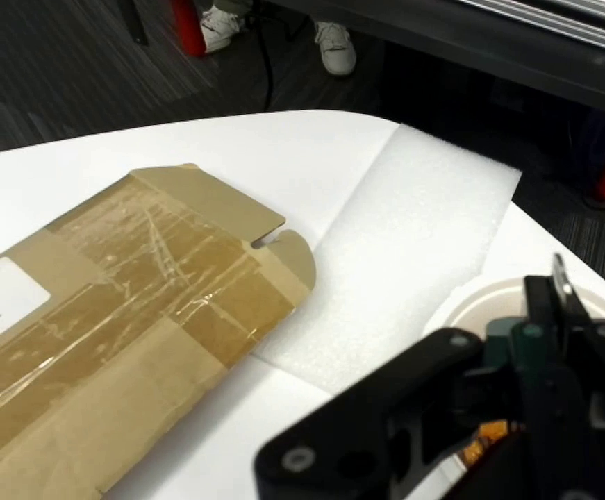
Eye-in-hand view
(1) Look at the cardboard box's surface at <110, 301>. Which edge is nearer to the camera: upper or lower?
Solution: lower
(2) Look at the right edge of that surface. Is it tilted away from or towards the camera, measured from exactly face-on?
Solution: towards
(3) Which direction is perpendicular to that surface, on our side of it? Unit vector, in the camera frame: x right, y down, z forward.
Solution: [-0.23, -0.62, -0.75]
